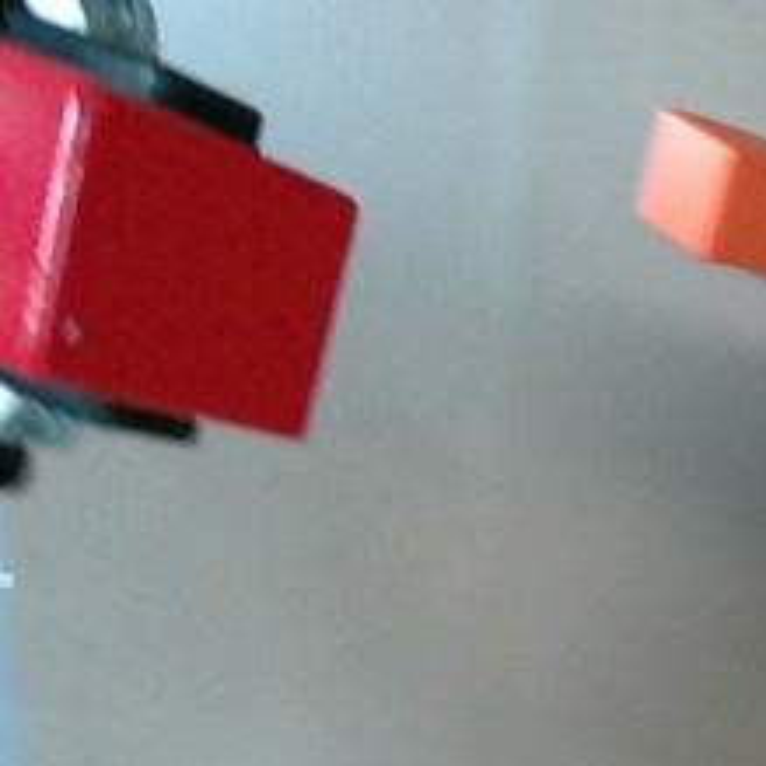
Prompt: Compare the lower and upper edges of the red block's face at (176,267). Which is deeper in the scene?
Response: lower

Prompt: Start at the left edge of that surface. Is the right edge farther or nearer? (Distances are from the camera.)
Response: farther

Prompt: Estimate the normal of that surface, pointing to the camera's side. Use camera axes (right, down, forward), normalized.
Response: (0.26, 0.24, -0.93)

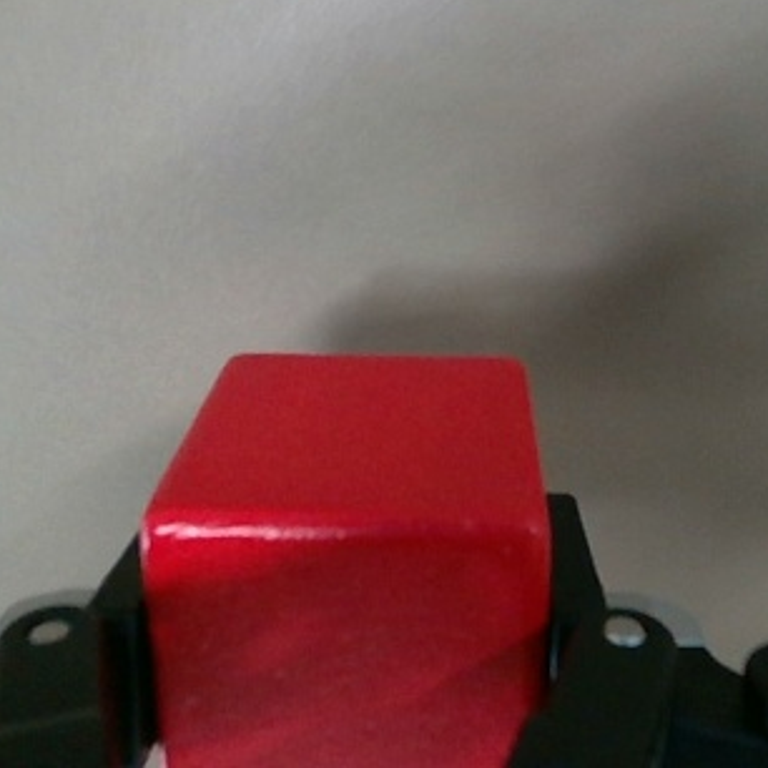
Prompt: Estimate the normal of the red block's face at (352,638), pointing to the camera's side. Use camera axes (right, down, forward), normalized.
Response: (-0.06, 0.43, -0.90)

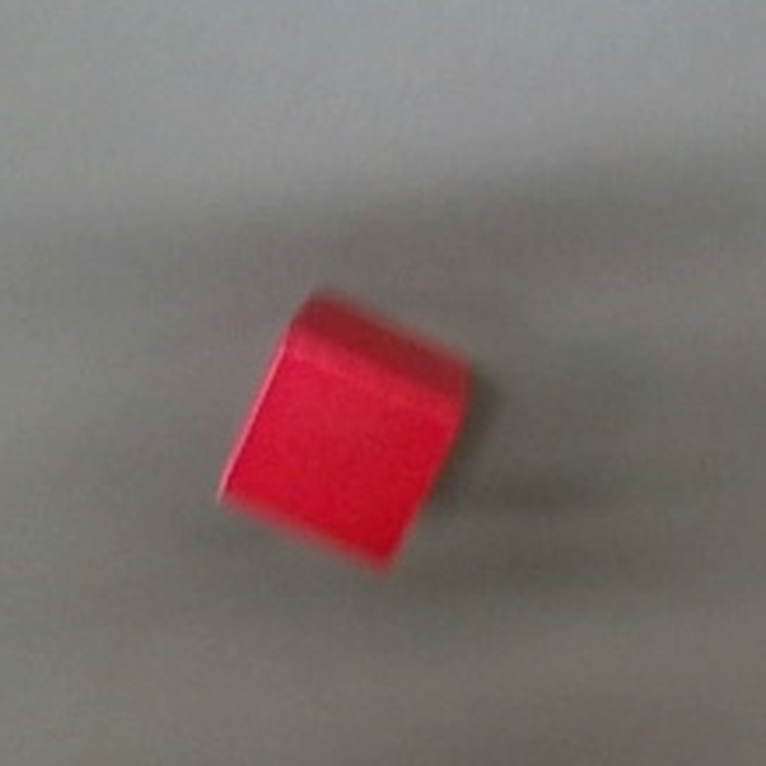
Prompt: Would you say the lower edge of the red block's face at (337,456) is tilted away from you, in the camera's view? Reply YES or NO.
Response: YES

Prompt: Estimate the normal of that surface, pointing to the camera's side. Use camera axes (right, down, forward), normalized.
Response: (-0.06, 0.27, -0.96)

